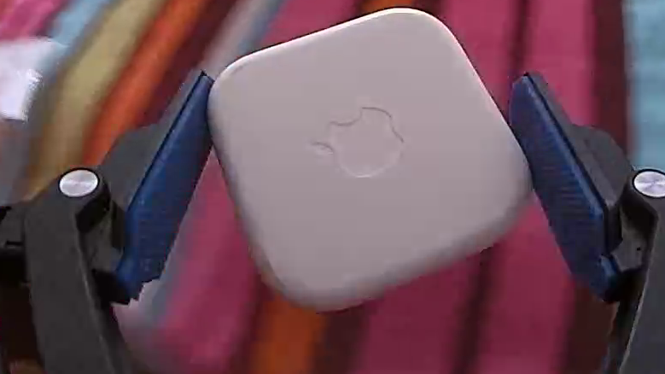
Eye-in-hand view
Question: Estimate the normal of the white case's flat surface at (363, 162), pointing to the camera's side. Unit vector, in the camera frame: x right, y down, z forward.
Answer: x=-0.08, y=-0.19, z=-0.98

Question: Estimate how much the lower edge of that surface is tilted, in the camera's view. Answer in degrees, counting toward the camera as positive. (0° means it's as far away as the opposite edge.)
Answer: 13

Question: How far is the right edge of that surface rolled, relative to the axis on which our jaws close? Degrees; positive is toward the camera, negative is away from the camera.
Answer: 1

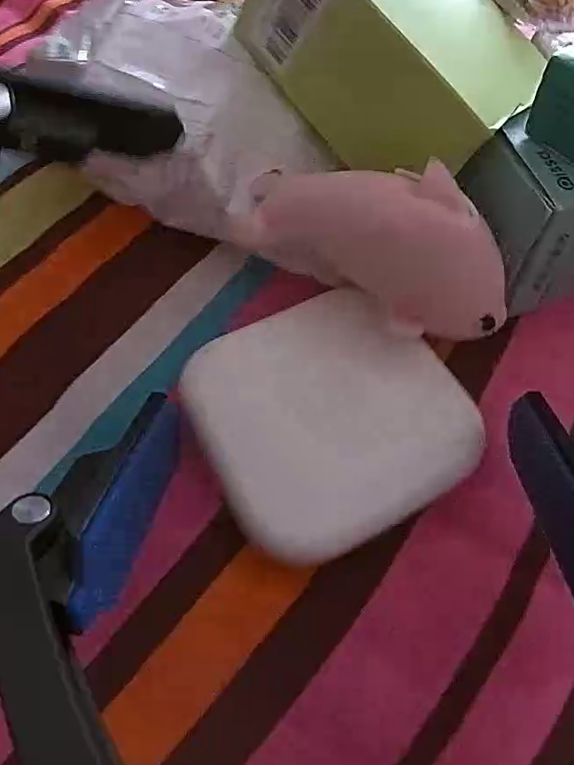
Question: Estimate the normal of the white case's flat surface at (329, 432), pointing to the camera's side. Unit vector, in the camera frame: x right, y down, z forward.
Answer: x=-0.01, y=-0.45, z=-0.89

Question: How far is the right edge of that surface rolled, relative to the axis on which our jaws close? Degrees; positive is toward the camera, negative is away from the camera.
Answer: -4

